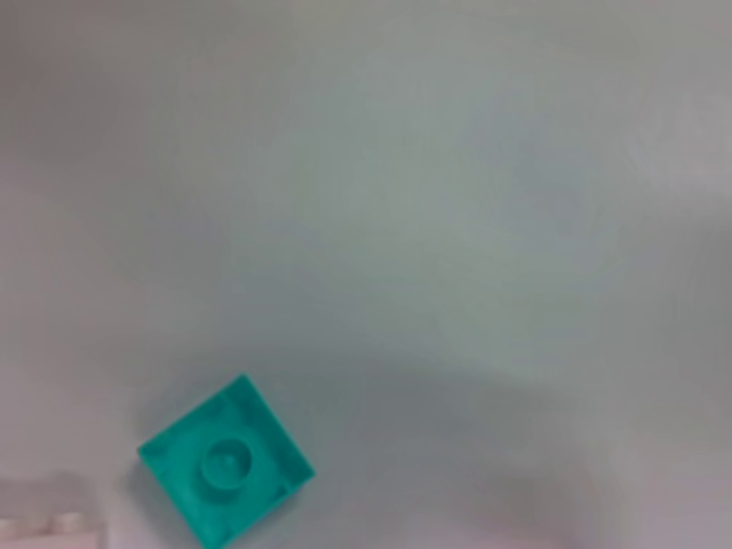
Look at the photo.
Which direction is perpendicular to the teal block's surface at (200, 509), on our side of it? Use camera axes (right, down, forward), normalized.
x=0.19, y=-0.27, z=-0.95
